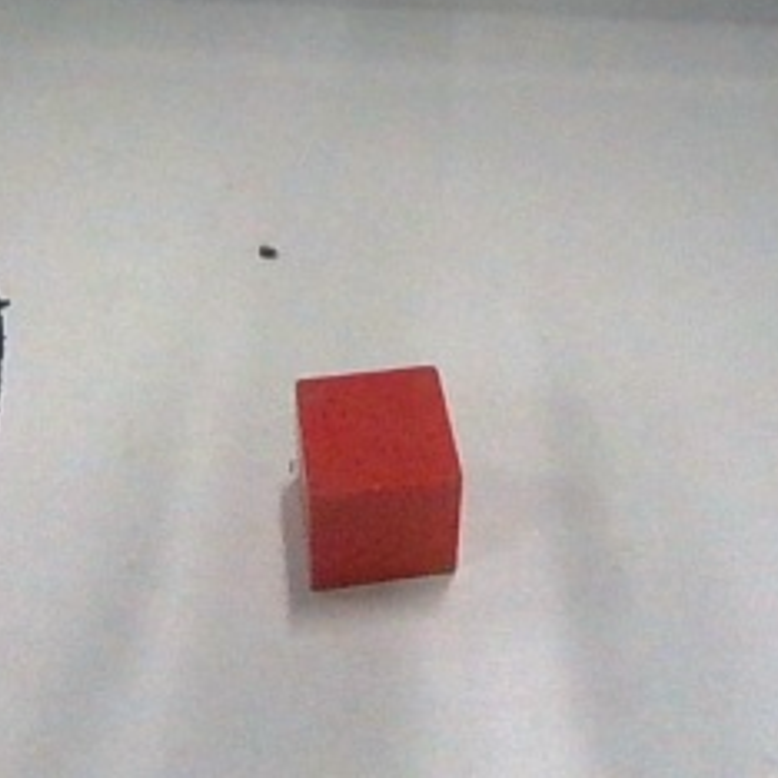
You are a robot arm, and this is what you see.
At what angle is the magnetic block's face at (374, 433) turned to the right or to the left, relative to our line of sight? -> 0 deg
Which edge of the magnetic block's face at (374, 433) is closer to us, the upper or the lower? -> the lower edge
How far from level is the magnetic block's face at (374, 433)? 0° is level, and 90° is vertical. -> 1 deg
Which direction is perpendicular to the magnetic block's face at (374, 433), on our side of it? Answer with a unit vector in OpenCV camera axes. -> x=0.01, y=-0.69, z=-0.73
